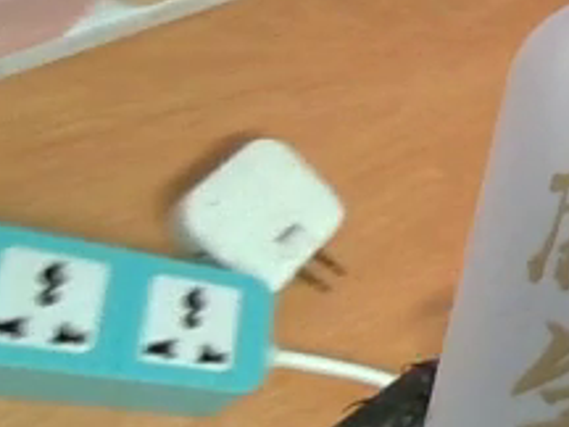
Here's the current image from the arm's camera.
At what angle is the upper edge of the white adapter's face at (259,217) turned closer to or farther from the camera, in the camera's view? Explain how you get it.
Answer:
Normal (right, down, forward): x=0.49, y=-0.36, z=-0.79
Result: farther by 24°
